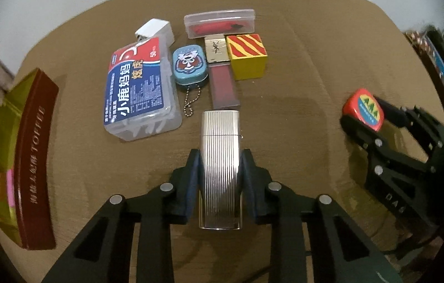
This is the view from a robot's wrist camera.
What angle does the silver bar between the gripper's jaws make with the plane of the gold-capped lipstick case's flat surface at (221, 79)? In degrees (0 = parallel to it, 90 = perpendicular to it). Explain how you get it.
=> Ends: lower (217, 229); upper (221, 109)
Axis, upper to lower (right, down, forward): [-0.03, 0.97, -0.26]
Other normal: [-0.03, -0.24, -0.97]
Result: 1 degree
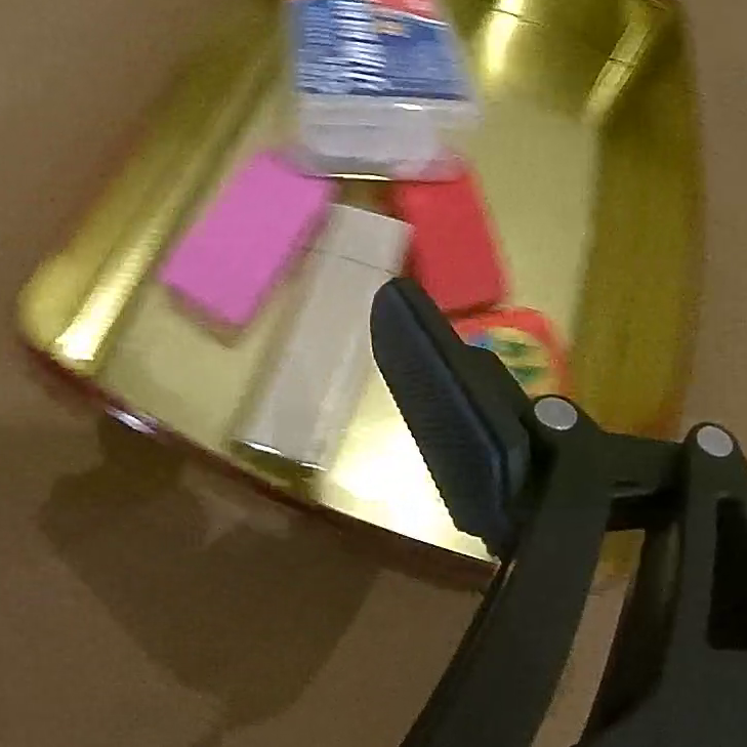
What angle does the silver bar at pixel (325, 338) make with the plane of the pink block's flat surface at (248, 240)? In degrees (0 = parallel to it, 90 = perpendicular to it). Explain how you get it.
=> Ends: lower (283, 466); upper (362, 208)
Axis, upper to lower (right, down, forward): [-0.23, 0.94, -0.26]
Other normal: [0.18, -0.23, -0.96]
Result: 0 degrees
